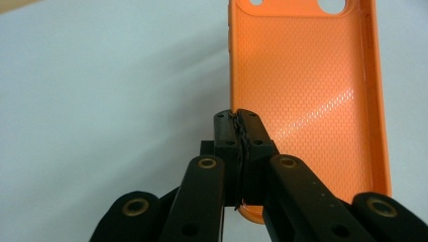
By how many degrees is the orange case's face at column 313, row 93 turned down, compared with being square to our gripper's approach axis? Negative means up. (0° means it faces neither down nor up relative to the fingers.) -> -25
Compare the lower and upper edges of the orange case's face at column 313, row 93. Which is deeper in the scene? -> upper
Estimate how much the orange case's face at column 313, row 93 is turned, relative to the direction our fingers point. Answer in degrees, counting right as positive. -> 3
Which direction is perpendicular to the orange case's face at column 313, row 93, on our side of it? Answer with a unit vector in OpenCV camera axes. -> [0.05, -0.12, -0.99]
